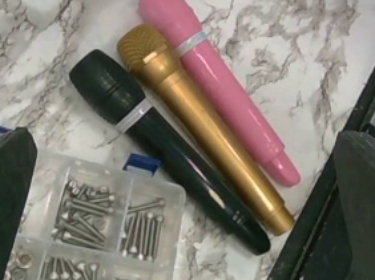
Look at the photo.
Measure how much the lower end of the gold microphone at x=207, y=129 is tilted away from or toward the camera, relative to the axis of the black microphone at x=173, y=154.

Toward by 4 deg

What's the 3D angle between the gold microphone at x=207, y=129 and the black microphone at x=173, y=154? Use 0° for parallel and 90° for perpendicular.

5 deg

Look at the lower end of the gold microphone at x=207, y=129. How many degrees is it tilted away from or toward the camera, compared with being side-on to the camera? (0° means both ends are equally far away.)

Away by 8 deg

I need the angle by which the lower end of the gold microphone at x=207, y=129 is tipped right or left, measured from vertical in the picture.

Right by 40 deg

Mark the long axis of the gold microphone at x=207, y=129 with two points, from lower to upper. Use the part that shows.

x=290, y=229 and x=127, y=33

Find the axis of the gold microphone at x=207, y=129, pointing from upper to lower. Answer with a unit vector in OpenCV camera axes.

[0.64, 0.76, 0.11]

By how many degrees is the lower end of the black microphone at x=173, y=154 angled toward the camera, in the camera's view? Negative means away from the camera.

-11

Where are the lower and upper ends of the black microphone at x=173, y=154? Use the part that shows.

x=267, y=250 and x=81, y=59

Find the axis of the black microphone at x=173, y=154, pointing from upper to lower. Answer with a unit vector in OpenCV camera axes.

[0.68, 0.71, 0.17]

